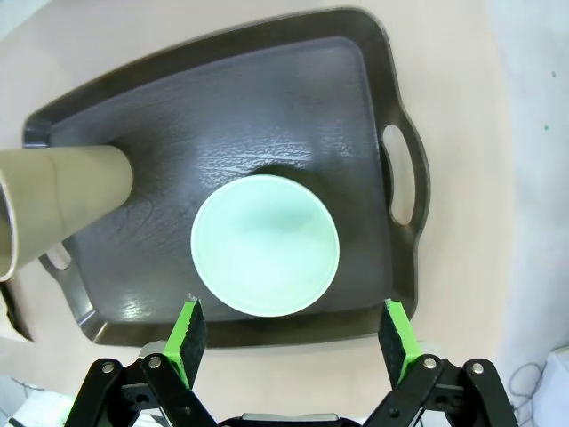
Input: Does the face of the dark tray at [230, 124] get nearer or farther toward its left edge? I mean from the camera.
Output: Farther
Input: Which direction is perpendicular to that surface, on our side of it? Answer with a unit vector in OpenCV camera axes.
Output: x=-0.11, y=0.26, z=-0.96
